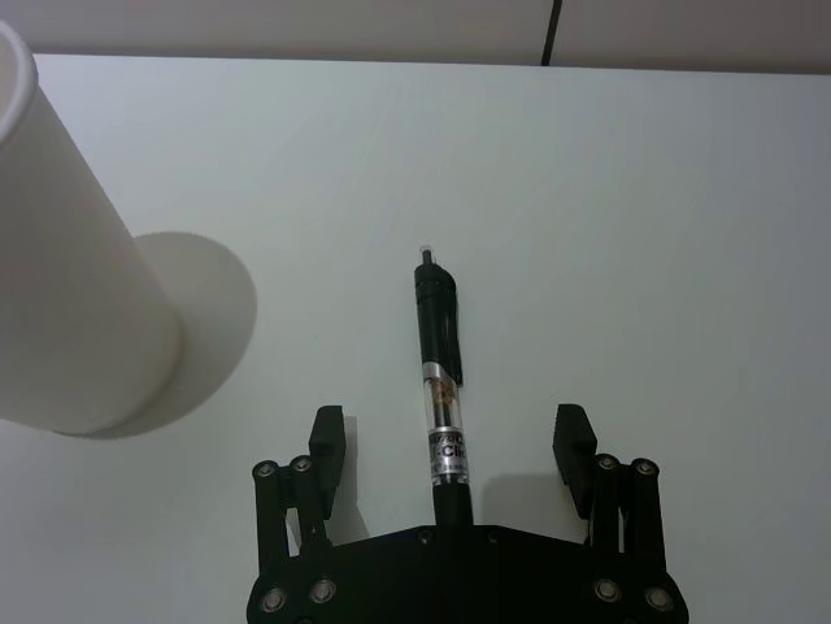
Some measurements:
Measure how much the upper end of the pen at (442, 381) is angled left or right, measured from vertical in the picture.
4° left.
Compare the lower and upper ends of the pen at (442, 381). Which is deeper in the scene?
The upper end.
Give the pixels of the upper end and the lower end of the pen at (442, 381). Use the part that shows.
(432, 246) and (452, 524)
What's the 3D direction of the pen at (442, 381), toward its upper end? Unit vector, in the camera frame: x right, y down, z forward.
x=-0.04, y=-0.87, z=0.50
